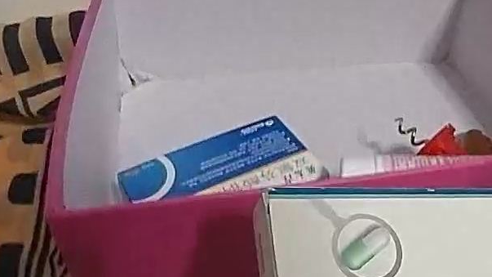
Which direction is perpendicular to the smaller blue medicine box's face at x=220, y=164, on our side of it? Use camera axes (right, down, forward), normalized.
(0.01, -0.76, -0.65)
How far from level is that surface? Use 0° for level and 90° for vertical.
4 deg
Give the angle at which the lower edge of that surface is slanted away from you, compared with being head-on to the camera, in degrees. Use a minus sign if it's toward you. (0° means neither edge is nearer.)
-46
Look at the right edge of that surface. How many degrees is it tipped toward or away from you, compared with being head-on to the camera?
toward by 3 deg
